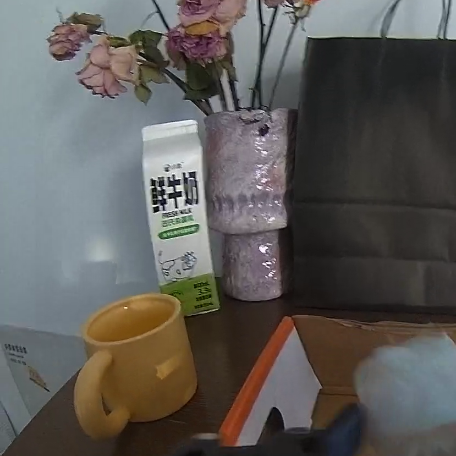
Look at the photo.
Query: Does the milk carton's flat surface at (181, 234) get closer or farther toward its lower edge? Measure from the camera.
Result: Farther
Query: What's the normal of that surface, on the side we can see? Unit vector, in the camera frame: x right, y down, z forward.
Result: [0.21, 0.17, -0.96]
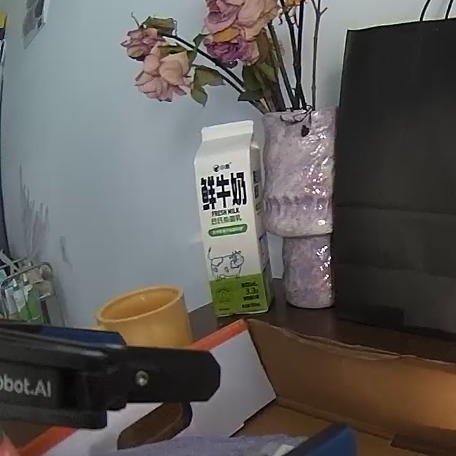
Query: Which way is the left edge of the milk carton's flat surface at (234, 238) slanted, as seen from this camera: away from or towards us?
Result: Away
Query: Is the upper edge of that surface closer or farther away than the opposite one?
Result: Closer
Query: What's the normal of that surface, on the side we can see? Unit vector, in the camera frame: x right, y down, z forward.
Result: [-0.23, 0.17, -0.96]
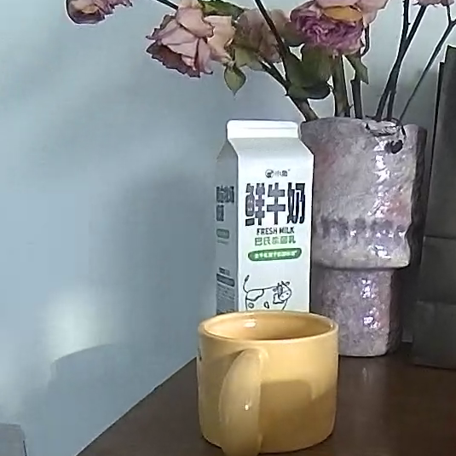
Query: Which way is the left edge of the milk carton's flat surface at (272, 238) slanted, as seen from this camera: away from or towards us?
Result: Towards
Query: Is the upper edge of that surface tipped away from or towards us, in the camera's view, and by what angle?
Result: 4° towards
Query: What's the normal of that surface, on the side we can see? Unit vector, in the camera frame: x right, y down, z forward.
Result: [0.31, 0.05, -0.95]
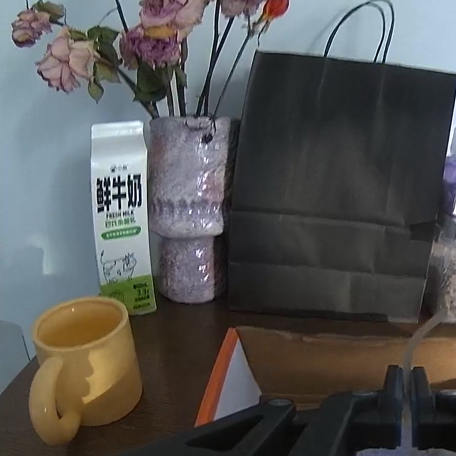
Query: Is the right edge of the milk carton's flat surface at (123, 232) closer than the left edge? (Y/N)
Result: N
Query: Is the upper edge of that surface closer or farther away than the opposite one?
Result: Closer
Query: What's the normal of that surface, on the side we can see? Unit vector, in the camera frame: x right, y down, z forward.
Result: [0.39, 0.21, -0.90]
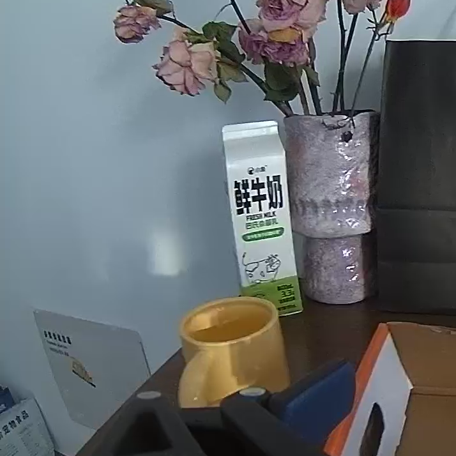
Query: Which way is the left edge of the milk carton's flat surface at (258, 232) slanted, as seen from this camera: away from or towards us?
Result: Towards
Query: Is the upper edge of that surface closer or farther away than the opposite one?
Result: Closer
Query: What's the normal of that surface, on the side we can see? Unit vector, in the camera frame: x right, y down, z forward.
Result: [0.09, 0.21, -0.97]
